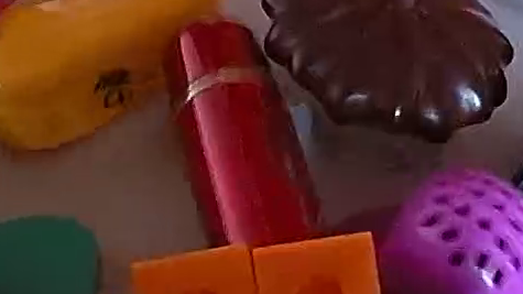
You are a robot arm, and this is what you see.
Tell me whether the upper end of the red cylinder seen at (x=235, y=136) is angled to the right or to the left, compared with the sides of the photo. Left.
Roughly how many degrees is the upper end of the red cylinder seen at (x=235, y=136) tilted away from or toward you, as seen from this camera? 34 degrees away.
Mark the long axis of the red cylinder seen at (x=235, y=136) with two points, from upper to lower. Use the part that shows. (x=199, y=21) and (x=271, y=251)
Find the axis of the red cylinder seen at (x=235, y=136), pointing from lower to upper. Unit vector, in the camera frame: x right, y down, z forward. x=-0.27, y=-0.81, z=0.52
